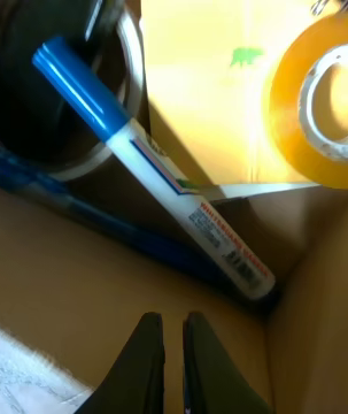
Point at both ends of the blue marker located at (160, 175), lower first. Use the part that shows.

(268, 297) and (43, 44)

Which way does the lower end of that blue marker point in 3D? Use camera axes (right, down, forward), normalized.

(0.65, 0.72, 0.25)

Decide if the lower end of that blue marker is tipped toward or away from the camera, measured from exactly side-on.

away

